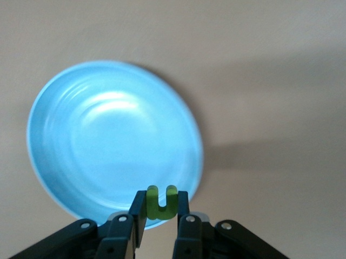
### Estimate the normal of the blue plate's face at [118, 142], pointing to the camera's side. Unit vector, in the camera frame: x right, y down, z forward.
(-0.14, 0.27, -0.95)

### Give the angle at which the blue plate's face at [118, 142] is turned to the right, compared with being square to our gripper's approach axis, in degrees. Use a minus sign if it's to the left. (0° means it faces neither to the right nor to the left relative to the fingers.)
-8

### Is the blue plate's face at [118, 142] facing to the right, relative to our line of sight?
Nope.

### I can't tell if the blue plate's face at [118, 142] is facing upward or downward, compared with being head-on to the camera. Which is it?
Down.

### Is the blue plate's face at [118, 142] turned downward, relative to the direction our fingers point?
Yep.

